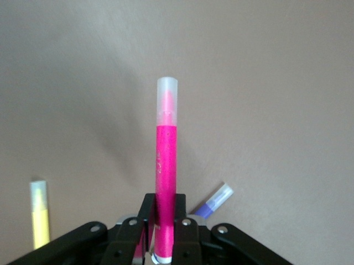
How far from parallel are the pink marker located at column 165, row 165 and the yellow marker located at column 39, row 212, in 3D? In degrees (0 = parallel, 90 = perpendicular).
6 deg
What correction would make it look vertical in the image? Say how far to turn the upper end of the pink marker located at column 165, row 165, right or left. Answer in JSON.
{"turn": "left", "degrees": 1}
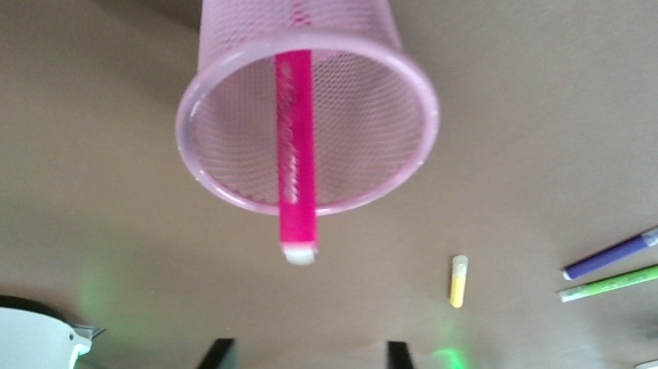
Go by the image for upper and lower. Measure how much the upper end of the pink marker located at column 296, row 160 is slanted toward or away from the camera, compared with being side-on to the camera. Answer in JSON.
{"direction": "none", "degrees": 0}
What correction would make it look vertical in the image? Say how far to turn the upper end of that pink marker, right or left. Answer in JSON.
{"turn": "right", "degrees": 3}
